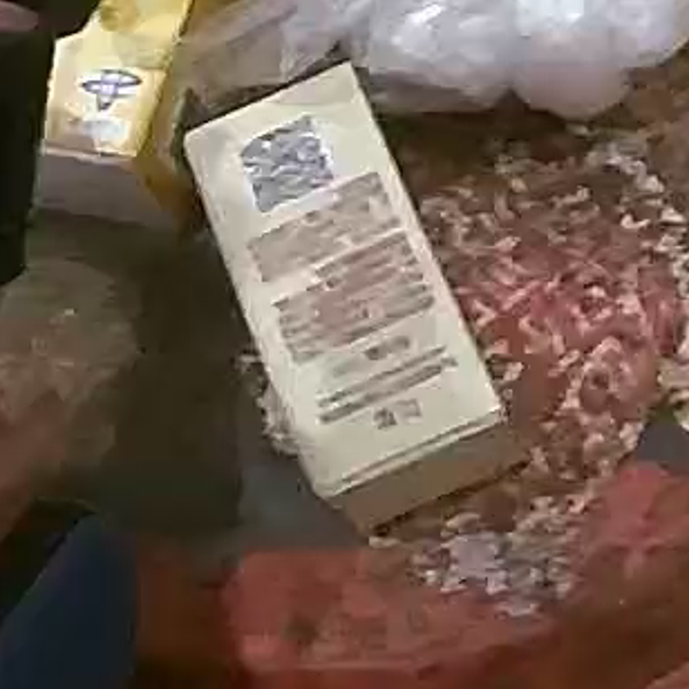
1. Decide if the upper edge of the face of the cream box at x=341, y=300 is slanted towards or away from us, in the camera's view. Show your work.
Normal (right, down, forward): x=-0.23, y=-0.31, z=-0.92
Result: away
